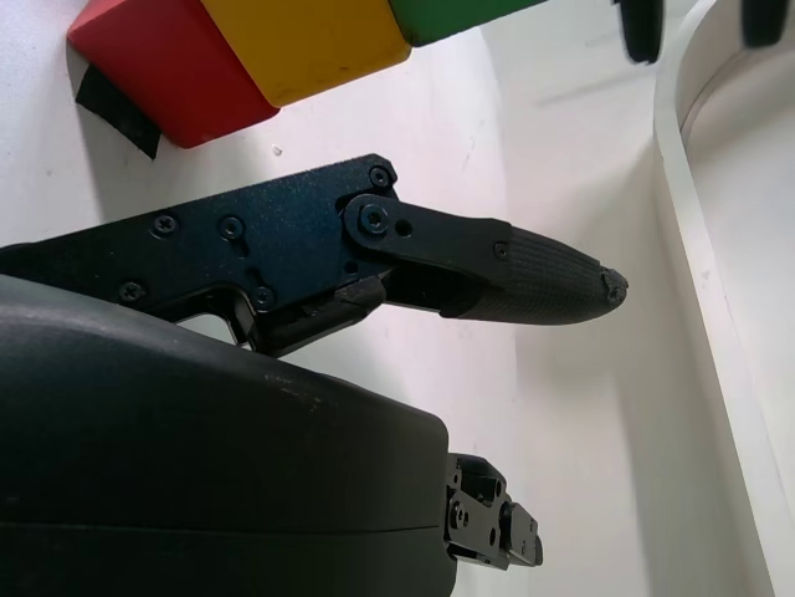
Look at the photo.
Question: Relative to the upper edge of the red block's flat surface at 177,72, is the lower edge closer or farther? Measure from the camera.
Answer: farther

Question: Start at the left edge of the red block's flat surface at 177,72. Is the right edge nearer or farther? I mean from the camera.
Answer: nearer

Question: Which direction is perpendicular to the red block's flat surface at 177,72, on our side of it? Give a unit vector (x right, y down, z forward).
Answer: [-0.10, 0.82, -0.57]

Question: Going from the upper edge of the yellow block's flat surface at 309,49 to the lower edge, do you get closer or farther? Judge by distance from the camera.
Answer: farther

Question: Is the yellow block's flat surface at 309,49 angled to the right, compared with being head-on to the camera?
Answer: no

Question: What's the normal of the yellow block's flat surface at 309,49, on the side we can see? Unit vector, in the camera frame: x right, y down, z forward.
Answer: [-0.11, 0.80, -0.59]

